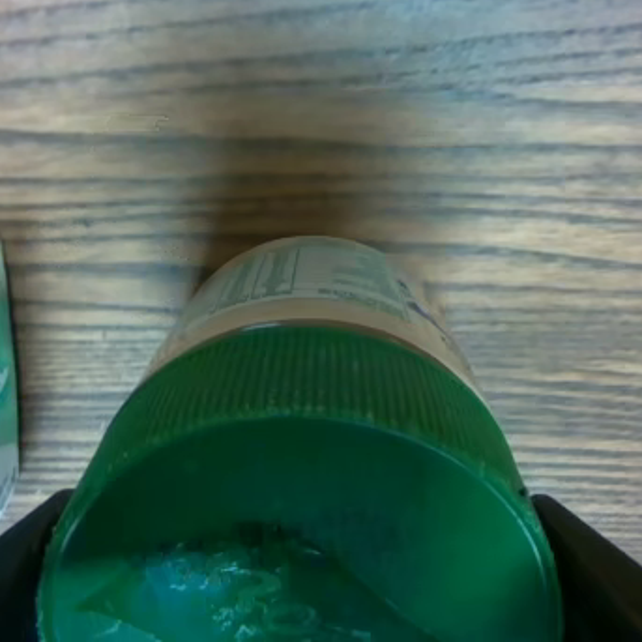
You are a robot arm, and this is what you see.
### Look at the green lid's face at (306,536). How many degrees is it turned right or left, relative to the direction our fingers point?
Right by 2 deg

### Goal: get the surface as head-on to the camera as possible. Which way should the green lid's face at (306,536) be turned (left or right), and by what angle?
0 deg

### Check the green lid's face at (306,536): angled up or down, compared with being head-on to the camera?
Down

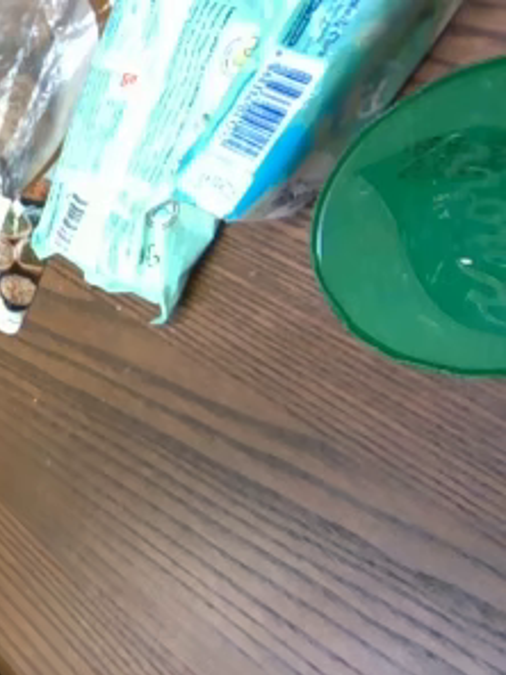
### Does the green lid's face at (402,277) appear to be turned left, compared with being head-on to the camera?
Yes

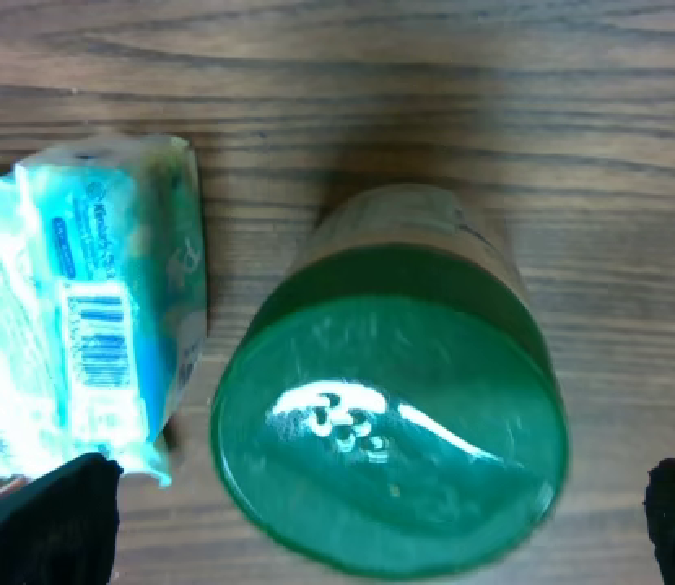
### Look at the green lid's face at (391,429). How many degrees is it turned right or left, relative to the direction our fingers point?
Left by 3 deg

